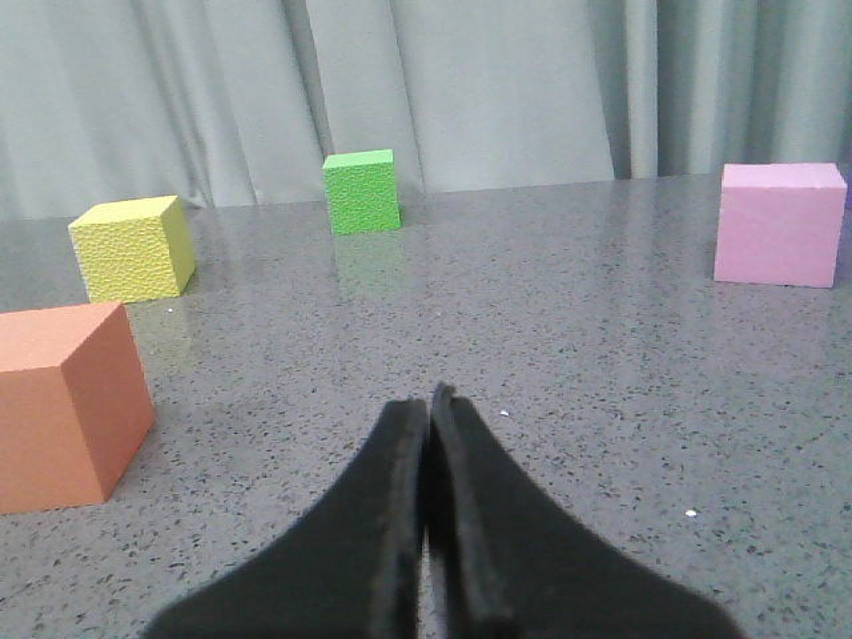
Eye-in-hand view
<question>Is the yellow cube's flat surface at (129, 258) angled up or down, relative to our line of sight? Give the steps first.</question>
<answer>Normal (right, down, forward): x=0.16, y=0.42, z=-0.89
Result: down</answer>
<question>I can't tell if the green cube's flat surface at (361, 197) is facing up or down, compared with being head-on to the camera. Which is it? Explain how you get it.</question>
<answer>Normal (right, down, forward): x=0.07, y=0.44, z=-0.90
Result: down</answer>
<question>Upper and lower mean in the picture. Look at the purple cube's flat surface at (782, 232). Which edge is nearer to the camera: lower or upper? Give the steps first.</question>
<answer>Normal (right, down, forward): x=-0.41, y=0.42, z=-0.81
Result: the upper edge</answer>
